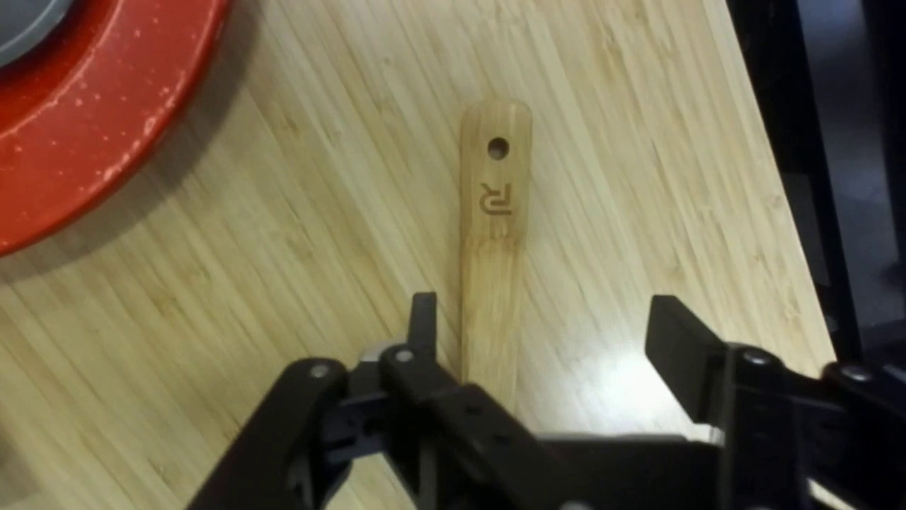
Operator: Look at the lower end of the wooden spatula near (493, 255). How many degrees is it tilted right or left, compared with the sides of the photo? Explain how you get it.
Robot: Ends: lower (486, 410); upper (500, 100)
Result: 3° left.
